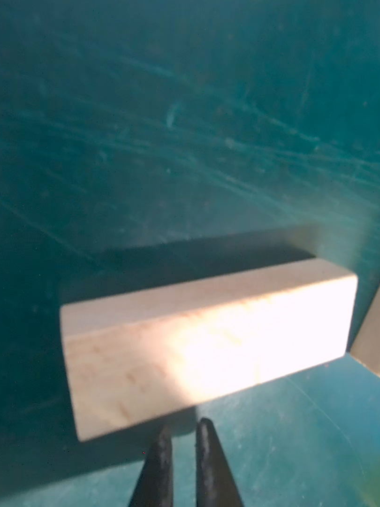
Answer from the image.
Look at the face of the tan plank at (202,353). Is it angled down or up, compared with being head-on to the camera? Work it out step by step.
Normal (right, down, forward): (0.38, 0.32, -0.87)
Result: Down
